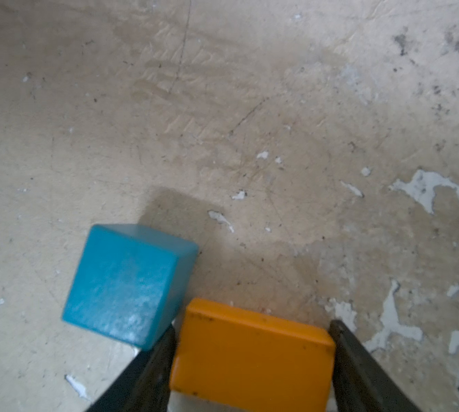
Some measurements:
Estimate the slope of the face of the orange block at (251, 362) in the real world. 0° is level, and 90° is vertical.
2°.
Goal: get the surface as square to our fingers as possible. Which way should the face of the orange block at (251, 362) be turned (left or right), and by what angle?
Turn it right by 2°.
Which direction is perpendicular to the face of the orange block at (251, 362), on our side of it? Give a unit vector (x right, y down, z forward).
[-0.11, -0.09, -0.99]
